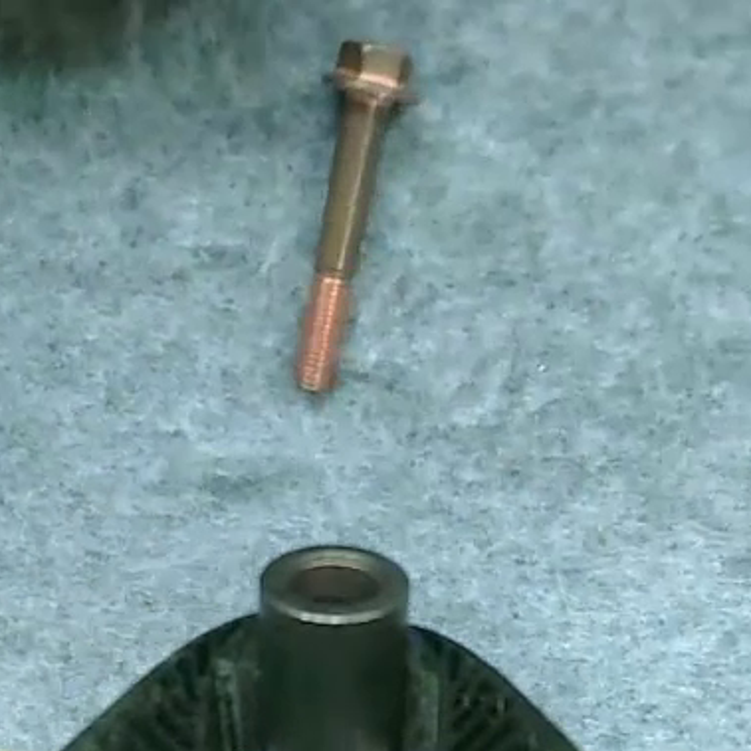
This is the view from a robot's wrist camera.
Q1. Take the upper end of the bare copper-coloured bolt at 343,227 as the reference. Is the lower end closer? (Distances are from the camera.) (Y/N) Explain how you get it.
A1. Ends: lower 311,391; upper 378,44
Axis, upper to lower (right, down, forward): x=-0.21, y=0.92, z=0.33
Result: N

